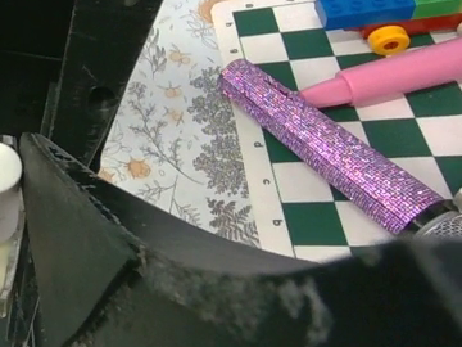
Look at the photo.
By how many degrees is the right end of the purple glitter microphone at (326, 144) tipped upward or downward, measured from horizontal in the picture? 38 degrees down
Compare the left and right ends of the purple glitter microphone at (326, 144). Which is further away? Left
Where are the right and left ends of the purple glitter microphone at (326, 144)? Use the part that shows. (451, 242) and (227, 66)
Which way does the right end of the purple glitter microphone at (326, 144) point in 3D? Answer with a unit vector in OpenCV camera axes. x=0.61, y=0.68, z=-0.41
